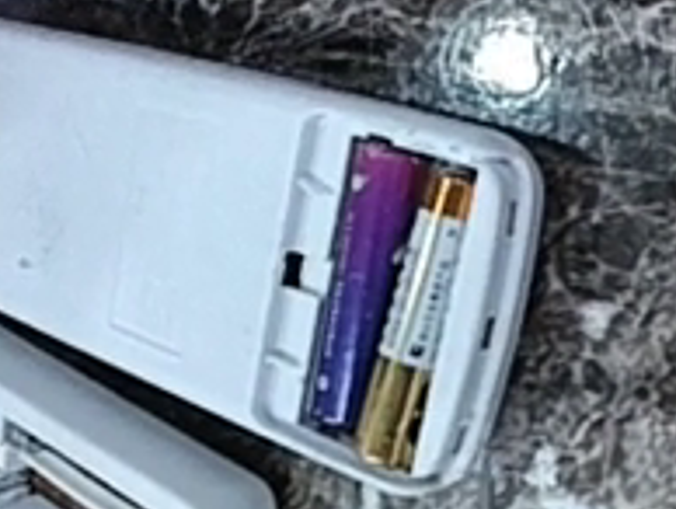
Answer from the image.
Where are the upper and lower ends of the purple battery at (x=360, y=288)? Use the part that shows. (x=393, y=144) and (x=329, y=432)
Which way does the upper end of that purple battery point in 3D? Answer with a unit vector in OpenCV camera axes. (0.20, -0.96, -0.21)
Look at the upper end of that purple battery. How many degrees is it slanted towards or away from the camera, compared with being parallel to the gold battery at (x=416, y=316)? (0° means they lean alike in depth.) 2 degrees away
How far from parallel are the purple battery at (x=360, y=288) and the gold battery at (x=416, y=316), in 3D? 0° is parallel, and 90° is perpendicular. 2 degrees
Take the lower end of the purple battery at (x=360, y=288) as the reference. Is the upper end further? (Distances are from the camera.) no
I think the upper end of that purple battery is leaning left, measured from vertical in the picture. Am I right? no
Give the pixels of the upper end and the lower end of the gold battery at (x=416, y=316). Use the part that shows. (x=456, y=166) and (x=378, y=465)
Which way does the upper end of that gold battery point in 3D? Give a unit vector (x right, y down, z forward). (0.22, -0.95, -0.24)
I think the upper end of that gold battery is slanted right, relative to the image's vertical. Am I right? yes
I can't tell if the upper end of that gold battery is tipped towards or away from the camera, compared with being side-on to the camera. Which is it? towards
